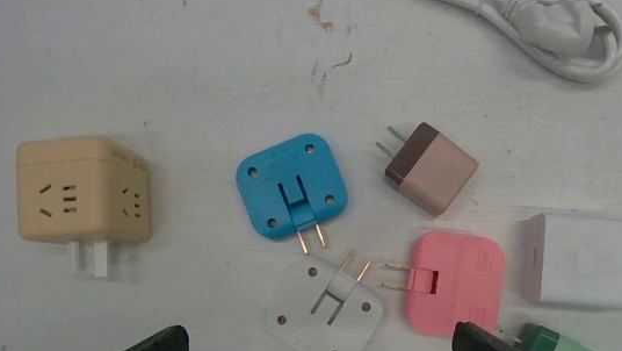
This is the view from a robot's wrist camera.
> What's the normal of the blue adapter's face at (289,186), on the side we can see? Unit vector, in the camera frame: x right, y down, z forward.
x=-0.13, y=-0.20, z=-0.97
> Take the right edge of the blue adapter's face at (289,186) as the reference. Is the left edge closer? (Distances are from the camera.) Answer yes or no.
no
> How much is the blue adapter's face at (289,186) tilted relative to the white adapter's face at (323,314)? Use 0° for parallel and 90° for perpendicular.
2°
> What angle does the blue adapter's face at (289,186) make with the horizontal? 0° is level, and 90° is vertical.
1°
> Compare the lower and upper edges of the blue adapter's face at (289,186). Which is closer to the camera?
the lower edge
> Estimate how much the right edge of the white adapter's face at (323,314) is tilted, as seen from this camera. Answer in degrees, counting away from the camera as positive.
-6
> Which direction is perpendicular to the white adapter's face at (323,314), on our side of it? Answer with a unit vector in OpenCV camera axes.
x=-0.13, y=-0.24, z=-0.96
